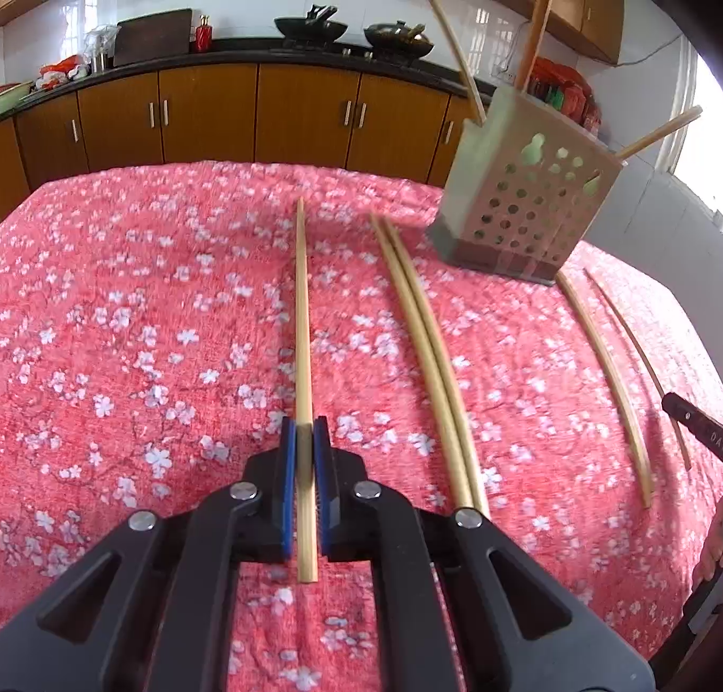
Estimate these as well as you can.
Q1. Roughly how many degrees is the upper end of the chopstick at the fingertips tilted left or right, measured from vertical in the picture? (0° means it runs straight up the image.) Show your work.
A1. Ends: upper (300, 197); lower (307, 582)
Result: Left by 1 deg.

